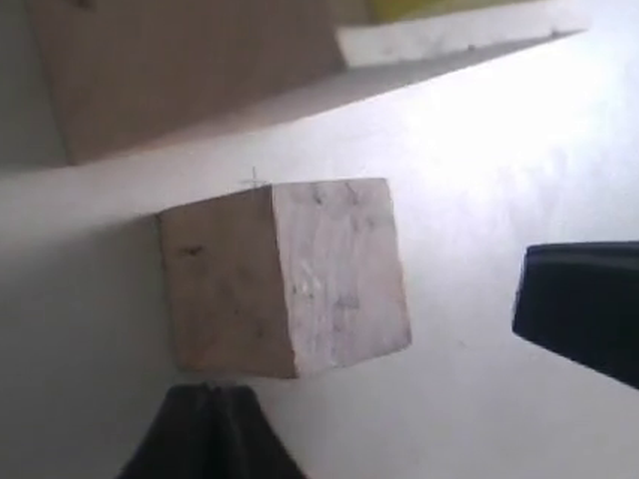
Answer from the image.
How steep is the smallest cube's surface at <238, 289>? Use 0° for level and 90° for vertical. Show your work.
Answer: Normal (right, down, forward): x=-0.70, y=0.16, z=-0.70
Up: x=0.73, y=-0.09, z=-0.67
Result: 87°
